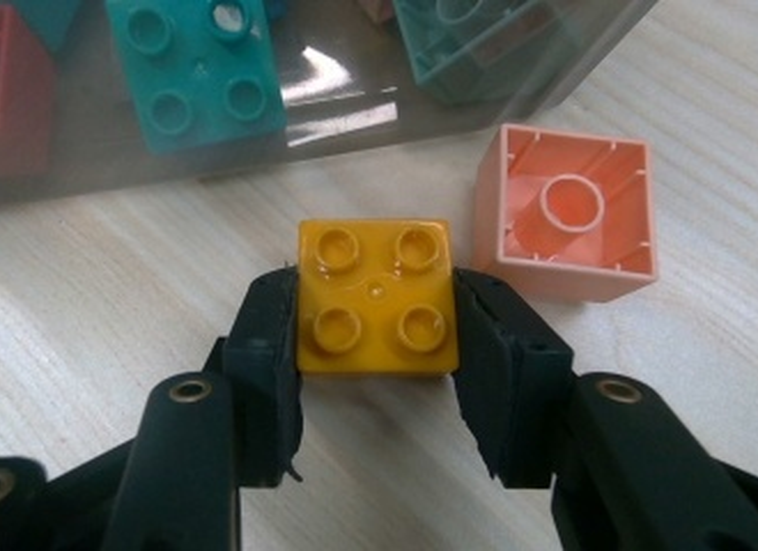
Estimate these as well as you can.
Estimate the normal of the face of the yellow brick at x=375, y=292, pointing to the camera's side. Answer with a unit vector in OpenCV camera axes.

(0.10, -0.28, -0.95)

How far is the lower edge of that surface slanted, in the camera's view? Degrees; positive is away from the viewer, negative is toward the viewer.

-14

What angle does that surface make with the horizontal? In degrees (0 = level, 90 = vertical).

1 degree

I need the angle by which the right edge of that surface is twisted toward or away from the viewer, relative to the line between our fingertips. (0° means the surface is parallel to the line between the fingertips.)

0 degrees

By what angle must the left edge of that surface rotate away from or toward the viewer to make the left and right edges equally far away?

turn it 6 degrees away from the viewer

